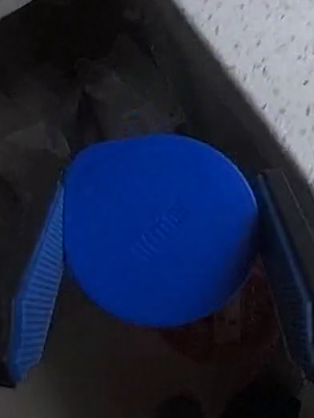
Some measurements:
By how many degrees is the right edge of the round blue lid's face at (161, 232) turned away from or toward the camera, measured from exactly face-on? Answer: 4 degrees toward.
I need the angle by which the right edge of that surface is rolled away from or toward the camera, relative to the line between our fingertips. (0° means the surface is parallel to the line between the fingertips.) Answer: 4 degrees toward.
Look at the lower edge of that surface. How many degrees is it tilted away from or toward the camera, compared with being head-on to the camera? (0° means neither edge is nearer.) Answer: 4 degrees toward.
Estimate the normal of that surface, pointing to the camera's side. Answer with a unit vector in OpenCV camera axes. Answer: x=-0.07, y=-0.11, z=-0.99
